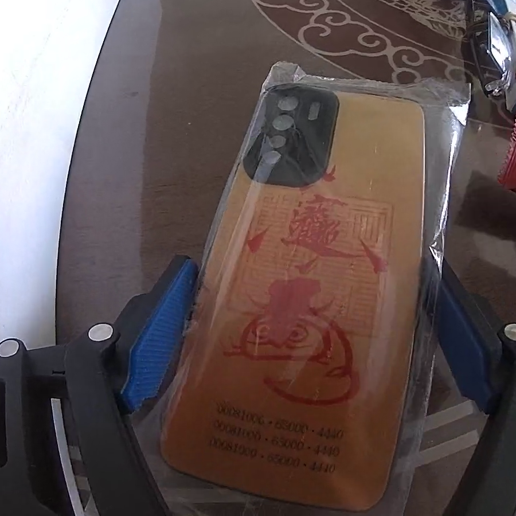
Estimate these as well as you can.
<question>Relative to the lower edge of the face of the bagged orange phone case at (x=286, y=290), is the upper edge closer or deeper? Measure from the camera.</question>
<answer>deeper</answer>
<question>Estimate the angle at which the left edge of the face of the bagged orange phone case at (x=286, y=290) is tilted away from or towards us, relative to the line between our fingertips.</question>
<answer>1° away from us</answer>
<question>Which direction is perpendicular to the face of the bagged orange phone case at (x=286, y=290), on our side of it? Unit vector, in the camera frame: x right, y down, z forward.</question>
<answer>x=-0.12, y=-0.32, z=-0.94</answer>
